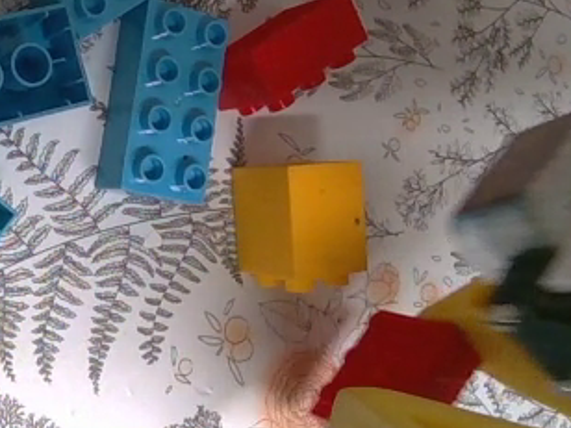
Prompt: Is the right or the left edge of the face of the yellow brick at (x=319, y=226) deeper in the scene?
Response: right

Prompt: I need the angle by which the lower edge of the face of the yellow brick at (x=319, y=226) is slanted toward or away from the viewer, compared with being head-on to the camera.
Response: 4 deg away

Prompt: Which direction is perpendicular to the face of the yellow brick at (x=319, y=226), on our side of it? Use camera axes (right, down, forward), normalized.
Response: [0.62, 0.04, -0.79]

